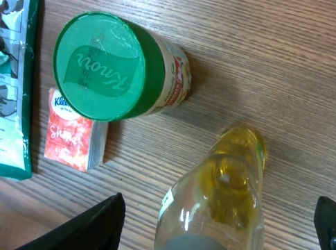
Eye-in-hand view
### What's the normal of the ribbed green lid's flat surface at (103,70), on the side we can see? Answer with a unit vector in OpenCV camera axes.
x=-0.42, y=0.17, z=-0.89

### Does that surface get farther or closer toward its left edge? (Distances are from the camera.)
Farther

